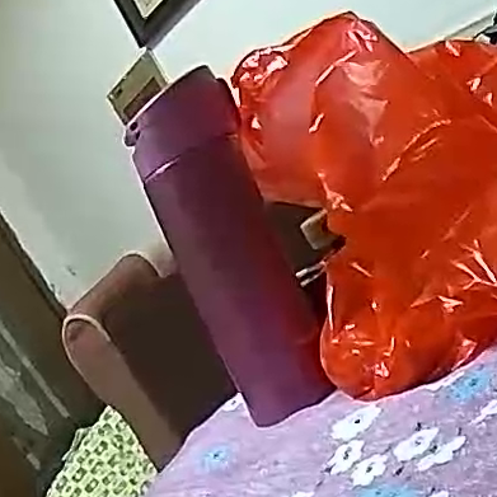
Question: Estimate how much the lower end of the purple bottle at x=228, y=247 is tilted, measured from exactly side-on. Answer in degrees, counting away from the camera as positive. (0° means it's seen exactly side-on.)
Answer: -1

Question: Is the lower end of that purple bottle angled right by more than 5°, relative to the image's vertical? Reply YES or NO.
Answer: YES

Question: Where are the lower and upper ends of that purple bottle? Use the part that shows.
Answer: x=301, y=412 and x=167, y=81

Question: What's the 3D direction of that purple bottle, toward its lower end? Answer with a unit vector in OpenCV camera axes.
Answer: (0.42, 0.91, -0.01)

